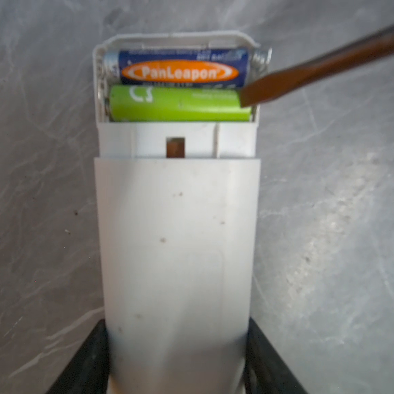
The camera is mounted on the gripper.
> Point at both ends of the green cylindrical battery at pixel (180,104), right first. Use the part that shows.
(251,106) and (108,102)
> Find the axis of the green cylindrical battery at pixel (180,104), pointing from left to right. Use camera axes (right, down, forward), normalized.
x=1.00, y=0.03, z=0.07
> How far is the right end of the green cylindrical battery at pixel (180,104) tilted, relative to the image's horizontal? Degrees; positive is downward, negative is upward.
1
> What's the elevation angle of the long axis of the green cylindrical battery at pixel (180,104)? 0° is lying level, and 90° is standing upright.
10 degrees
